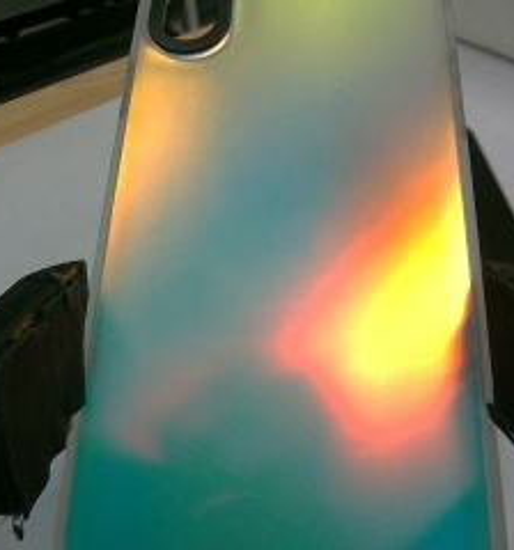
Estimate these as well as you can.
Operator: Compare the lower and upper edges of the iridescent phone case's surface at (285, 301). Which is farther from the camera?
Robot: Upper
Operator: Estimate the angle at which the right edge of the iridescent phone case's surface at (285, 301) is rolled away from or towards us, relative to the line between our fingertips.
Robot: 0°
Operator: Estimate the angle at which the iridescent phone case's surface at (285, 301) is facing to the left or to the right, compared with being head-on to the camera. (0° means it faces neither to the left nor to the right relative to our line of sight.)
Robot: 5° right
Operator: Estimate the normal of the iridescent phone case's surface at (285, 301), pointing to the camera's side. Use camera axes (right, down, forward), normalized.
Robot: [0.04, -0.21, -0.98]
